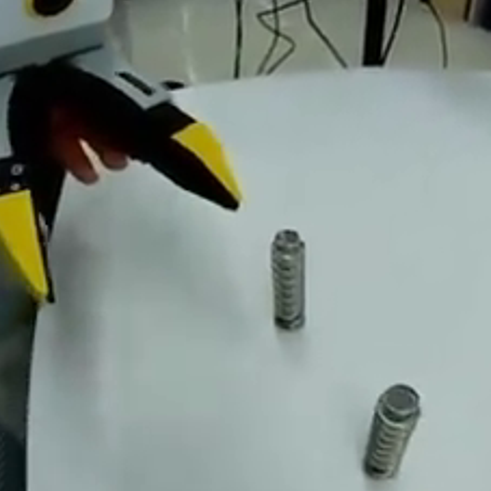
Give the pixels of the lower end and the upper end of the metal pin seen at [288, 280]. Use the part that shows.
[290, 329] and [287, 230]
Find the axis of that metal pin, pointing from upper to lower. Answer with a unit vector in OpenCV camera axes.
(0.09, 0.74, 0.67)
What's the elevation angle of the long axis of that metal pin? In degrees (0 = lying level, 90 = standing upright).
87 degrees
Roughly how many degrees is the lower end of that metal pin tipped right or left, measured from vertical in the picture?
2 degrees right
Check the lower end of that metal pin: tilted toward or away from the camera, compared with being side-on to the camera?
away
